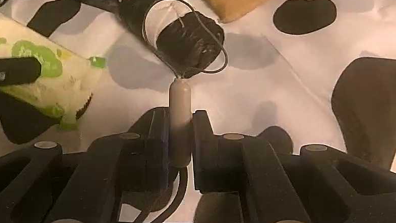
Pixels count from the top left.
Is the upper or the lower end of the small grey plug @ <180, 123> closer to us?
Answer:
Lower.
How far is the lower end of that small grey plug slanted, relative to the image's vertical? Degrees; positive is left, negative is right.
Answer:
0
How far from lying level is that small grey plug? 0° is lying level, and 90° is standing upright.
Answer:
2°.
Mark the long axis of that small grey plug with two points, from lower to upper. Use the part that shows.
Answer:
<180, 167> and <181, 78>
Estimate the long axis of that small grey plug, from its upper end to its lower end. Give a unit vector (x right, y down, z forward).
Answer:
(0.01, 0.92, -0.38)
